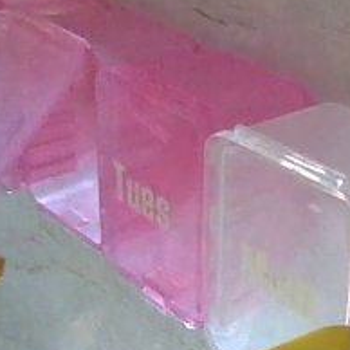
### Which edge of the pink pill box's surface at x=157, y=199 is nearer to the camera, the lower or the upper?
upper

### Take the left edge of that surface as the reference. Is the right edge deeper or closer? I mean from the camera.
closer

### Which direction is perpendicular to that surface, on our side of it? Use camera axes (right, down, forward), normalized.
x=-0.76, y=0.23, z=-0.61

